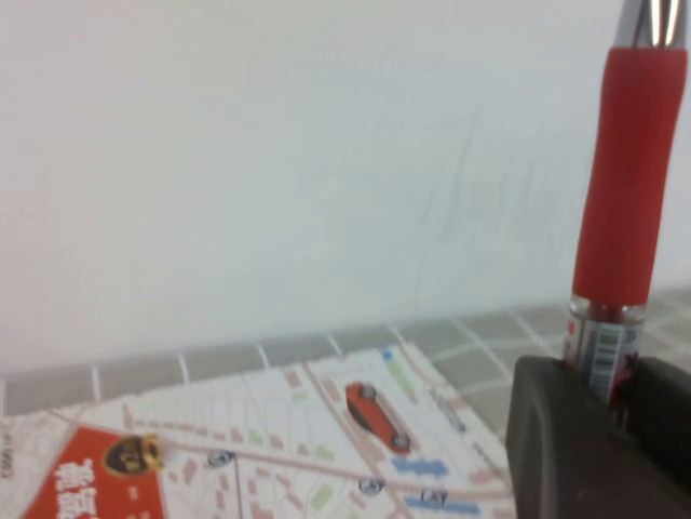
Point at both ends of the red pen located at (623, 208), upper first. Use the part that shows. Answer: (656, 0) and (591, 400)
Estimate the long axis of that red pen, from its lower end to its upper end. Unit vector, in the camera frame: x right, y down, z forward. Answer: (0.04, -0.96, -0.28)
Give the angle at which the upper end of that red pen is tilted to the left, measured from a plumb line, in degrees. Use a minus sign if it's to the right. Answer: 6
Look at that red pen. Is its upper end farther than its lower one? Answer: no
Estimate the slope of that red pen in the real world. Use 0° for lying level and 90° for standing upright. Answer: 83°
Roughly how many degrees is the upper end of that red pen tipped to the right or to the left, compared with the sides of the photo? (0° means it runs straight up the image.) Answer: 9° to the right
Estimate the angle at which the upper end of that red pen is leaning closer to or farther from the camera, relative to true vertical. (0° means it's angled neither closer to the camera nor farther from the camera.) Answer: 4° farther from the camera
